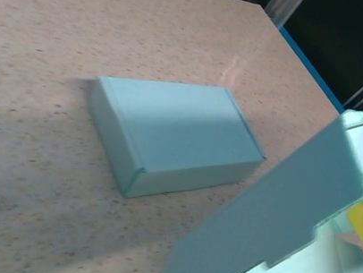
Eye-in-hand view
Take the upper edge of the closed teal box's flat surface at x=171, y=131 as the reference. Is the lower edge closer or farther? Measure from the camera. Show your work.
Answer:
Normal (right, down, forward): x=0.44, y=-0.60, z=-0.67
Result: closer
